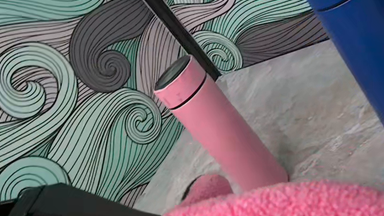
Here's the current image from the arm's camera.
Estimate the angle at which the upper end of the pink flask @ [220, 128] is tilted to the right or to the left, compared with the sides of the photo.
left by 40°
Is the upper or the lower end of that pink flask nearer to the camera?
upper
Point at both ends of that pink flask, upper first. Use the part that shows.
[168, 67] and [274, 193]
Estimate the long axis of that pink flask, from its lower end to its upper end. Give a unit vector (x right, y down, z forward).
[-0.63, -0.69, -0.35]
